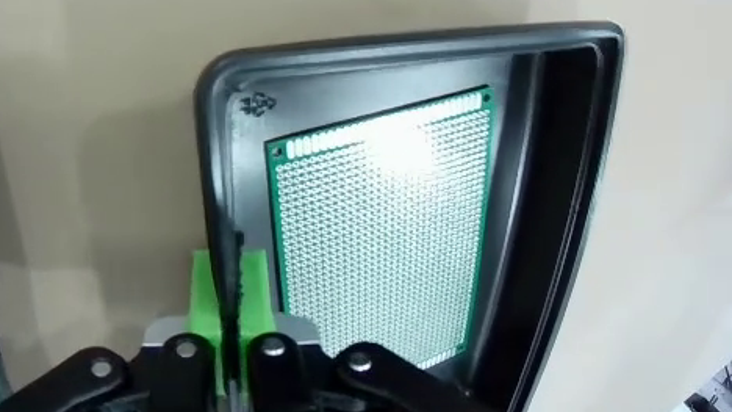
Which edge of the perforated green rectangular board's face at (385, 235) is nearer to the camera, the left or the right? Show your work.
Normal (right, down, forward): (0.46, 0.45, -0.76)
Result: the left edge
